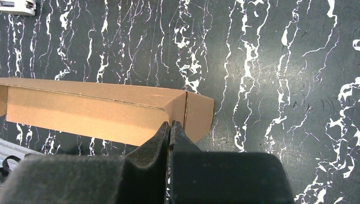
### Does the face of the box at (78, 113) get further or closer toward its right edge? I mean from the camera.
closer

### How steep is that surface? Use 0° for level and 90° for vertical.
3°

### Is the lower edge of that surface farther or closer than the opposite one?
farther

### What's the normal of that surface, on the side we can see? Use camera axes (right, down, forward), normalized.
x=-0.30, y=0.09, z=-0.95

